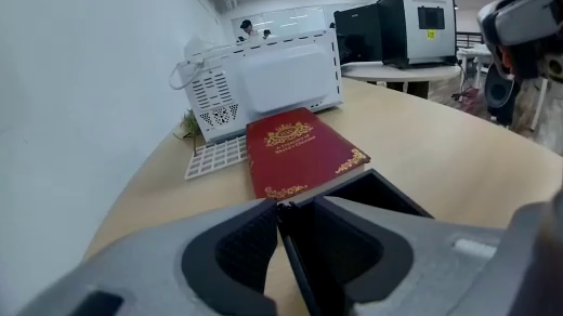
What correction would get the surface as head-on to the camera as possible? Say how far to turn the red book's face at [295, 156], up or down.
Turn it 51 degrees down
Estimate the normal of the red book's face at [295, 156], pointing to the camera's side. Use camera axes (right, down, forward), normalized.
(-0.25, -0.75, -0.61)
